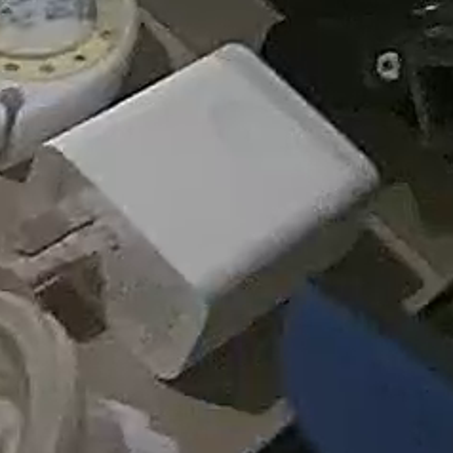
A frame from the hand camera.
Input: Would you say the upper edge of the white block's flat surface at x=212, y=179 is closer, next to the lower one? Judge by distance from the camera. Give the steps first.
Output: Normal (right, down, forward): x=0.26, y=-0.59, z=-0.76
Result: no
